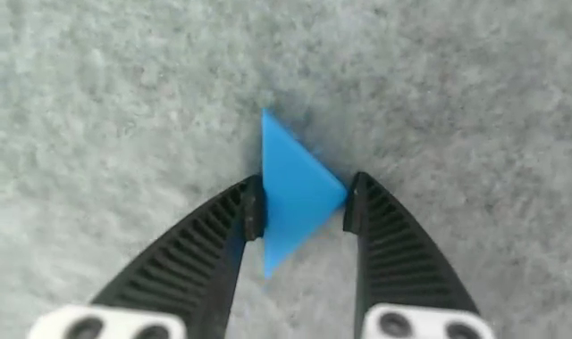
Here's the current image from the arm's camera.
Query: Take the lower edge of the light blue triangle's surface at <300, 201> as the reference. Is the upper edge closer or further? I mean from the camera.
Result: Closer.
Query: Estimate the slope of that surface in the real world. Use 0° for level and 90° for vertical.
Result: 5 degrees.
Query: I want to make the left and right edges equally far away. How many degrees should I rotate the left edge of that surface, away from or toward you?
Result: Turn it toward me by 2 degrees.
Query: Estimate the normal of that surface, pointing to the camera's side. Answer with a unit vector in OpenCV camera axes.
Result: x=-0.07, y=0.34, z=-0.94
